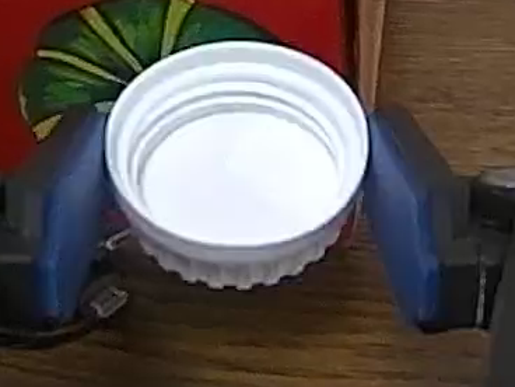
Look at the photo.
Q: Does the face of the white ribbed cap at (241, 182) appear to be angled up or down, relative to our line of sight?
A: up
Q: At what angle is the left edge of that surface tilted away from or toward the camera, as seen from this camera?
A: 0°
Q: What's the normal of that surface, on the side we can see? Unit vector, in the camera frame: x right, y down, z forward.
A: x=0.01, y=-0.62, z=-0.79
